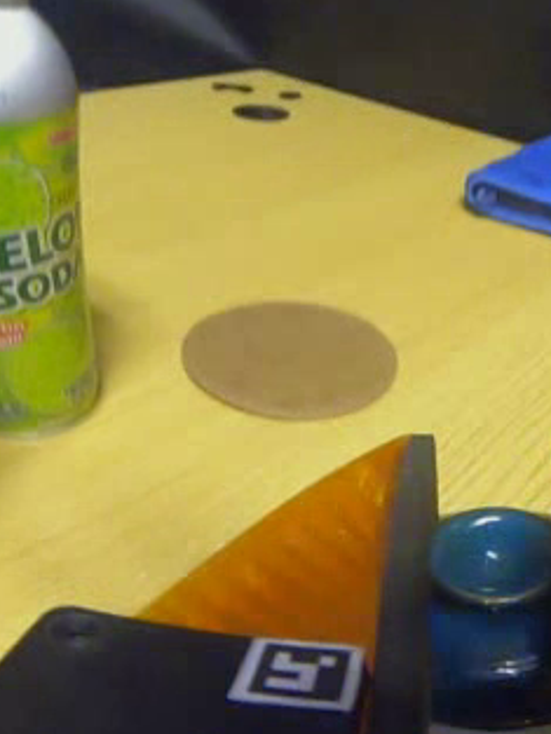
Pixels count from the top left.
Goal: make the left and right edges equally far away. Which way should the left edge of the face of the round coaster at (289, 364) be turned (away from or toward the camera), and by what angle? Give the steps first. Normal (right, down, forward): [0.06, -0.81, -0.59]
Result: turn it away from the camera by 7 degrees
